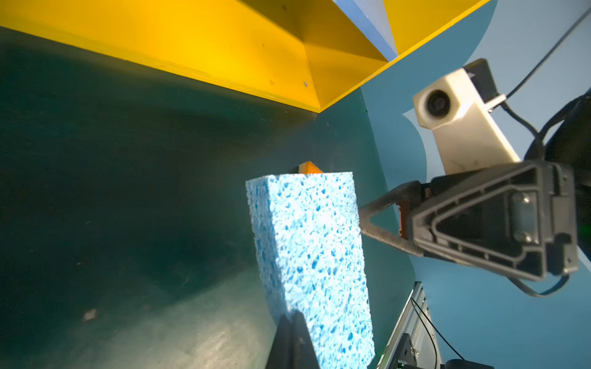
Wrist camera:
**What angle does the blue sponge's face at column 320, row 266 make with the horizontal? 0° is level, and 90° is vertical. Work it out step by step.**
Normal (right, down, forward): (0.62, -0.19, -0.76)
Up: (0.72, -0.26, -0.64)
Result: 10 degrees.

